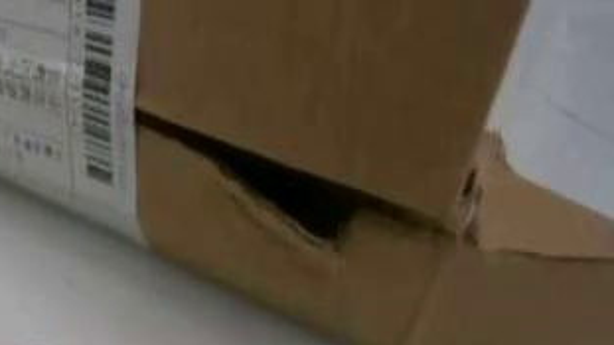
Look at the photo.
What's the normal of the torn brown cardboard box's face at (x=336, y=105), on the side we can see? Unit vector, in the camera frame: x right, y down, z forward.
(-0.34, 0.31, -0.89)
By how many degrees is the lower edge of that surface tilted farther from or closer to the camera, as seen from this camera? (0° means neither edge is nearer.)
16 degrees farther from the camera.
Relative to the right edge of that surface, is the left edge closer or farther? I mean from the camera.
Farther.
